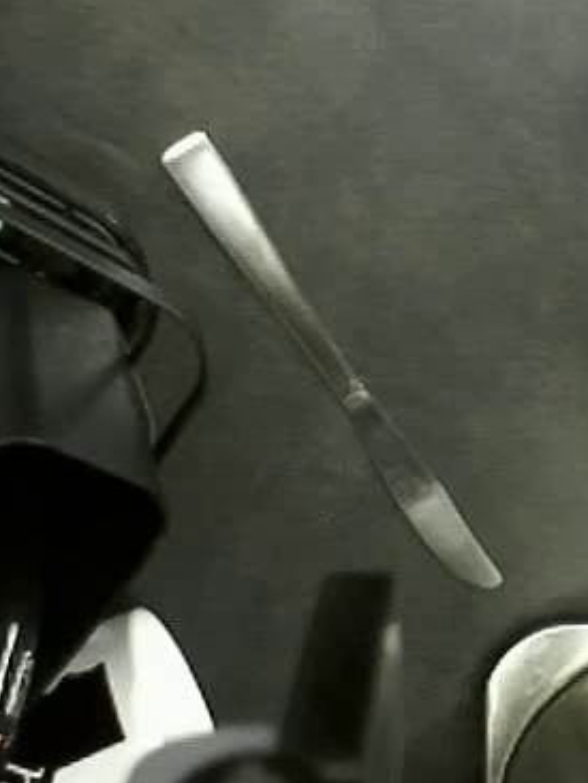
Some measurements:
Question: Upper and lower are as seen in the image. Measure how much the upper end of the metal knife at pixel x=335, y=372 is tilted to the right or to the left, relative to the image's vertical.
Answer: 34° to the left

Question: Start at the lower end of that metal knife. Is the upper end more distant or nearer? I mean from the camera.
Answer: nearer

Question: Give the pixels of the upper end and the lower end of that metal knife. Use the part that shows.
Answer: x=177, y=141 and x=486, y=593

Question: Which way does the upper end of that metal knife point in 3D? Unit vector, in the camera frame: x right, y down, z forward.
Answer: [-0.52, -0.75, -0.41]

